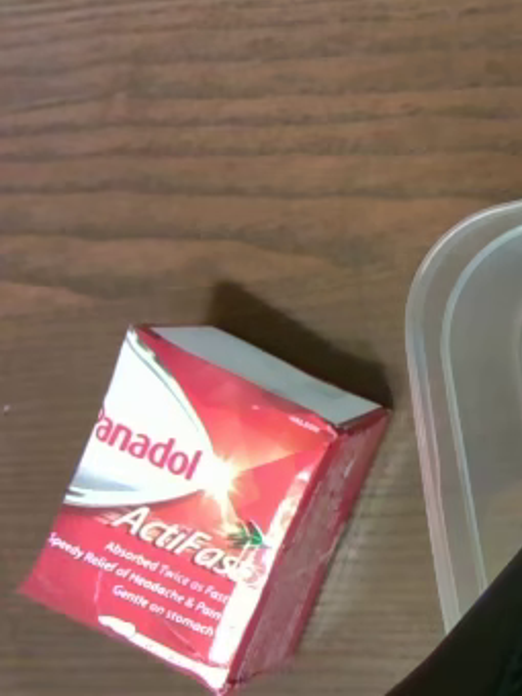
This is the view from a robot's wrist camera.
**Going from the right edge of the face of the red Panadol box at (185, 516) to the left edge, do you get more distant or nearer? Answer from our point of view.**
more distant

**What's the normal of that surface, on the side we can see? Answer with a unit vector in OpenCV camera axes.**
[-0.54, -0.01, -0.84]

